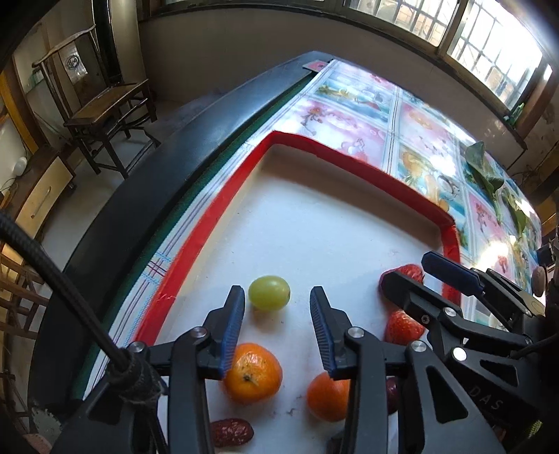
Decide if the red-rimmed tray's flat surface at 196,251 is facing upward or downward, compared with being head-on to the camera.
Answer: Down
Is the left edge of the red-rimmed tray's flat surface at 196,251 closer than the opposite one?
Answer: Yes
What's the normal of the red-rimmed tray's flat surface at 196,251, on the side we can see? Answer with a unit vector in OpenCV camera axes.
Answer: [0.92, 0.26, -0.31]
